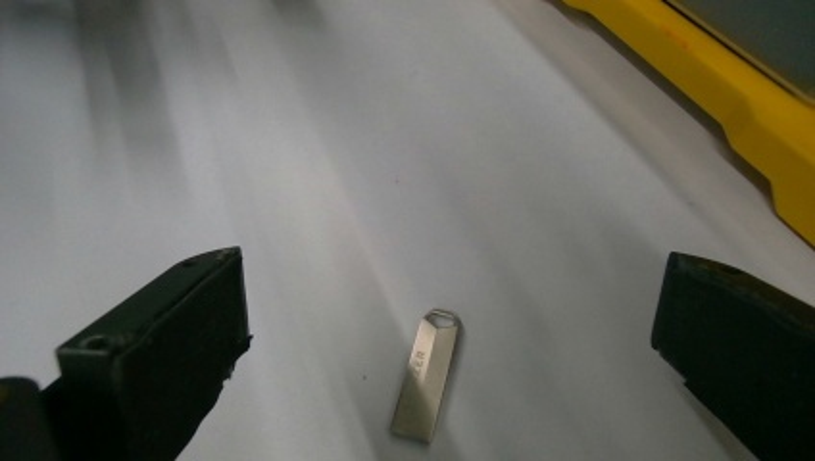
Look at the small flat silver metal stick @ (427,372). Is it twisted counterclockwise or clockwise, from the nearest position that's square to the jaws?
CW
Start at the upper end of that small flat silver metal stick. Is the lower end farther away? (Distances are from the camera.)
nope
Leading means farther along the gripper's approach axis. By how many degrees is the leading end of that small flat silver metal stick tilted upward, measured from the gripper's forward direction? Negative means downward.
43
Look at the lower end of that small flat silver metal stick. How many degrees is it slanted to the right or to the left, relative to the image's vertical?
left by 16 degrees
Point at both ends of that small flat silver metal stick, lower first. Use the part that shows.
(407,439) and (444,311)
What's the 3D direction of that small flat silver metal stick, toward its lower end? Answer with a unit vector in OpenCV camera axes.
(-0.30, 0.83, -0.47)
